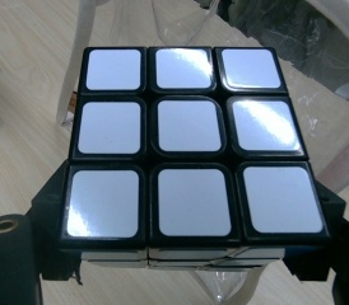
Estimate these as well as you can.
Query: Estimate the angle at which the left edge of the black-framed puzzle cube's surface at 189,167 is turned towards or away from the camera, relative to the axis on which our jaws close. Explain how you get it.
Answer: Normal (right, down, forward): [0.08, -0.46, -0.89]
Line between the fingertips: [1.00, 0.01, 0.09]
Result: away from the camera by 1°
